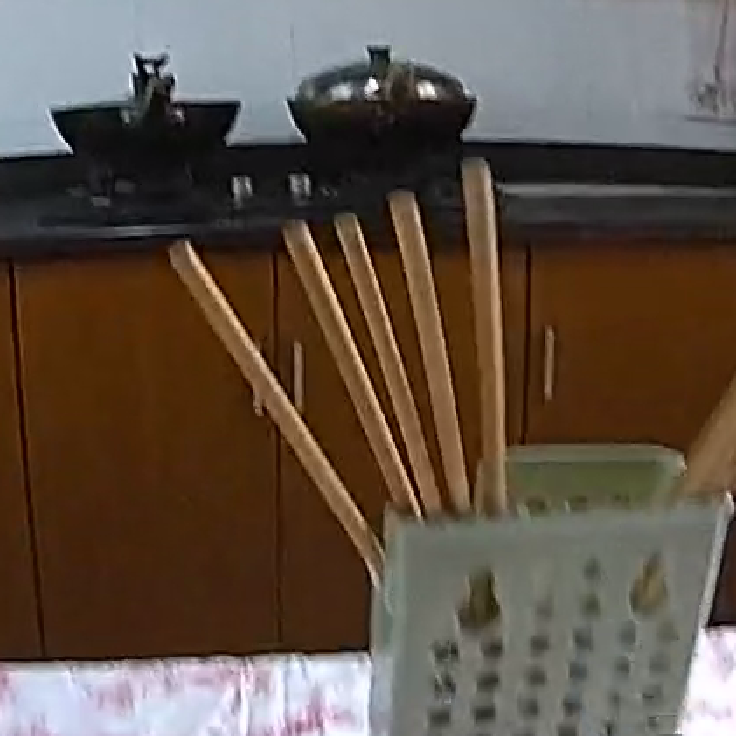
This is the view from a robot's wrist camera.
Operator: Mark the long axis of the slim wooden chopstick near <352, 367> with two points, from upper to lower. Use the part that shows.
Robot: <291, 221> and <410, 513>
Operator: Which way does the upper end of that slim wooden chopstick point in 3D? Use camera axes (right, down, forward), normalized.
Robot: (-0.31, -0.78, -0.54)
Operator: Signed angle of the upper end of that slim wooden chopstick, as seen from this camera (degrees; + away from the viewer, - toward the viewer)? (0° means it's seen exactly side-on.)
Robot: -33
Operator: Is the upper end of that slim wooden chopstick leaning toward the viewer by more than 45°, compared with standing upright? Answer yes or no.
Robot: no
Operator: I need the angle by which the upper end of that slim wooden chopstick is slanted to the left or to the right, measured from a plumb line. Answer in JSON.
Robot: {"direction": "left", "degrees": 20}
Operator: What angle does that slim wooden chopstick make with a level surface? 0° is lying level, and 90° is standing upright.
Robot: 62°
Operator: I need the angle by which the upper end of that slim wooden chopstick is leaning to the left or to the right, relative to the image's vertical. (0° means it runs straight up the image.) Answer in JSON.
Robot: {"direction": "left", "degrees": 22}
